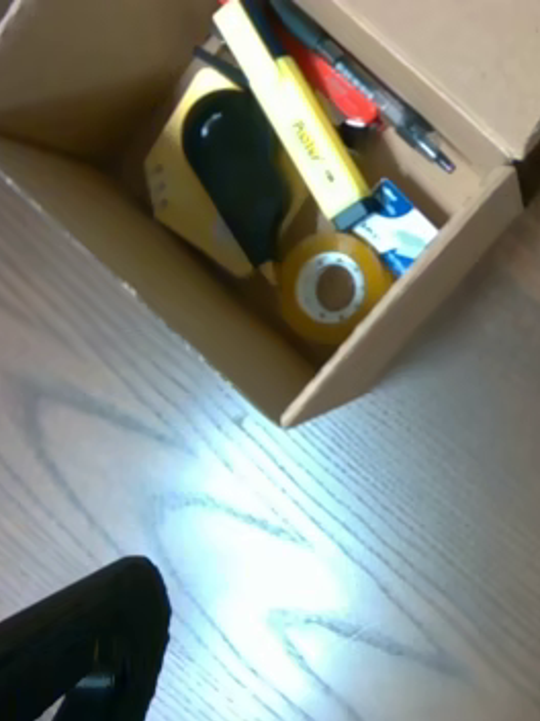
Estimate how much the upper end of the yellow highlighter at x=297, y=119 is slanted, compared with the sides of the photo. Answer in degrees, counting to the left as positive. 31
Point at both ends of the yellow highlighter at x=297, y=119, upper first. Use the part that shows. x=228, y=2 and x=358, y=222
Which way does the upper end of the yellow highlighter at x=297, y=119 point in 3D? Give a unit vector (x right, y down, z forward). [-0.51, -0.86, 0.07]
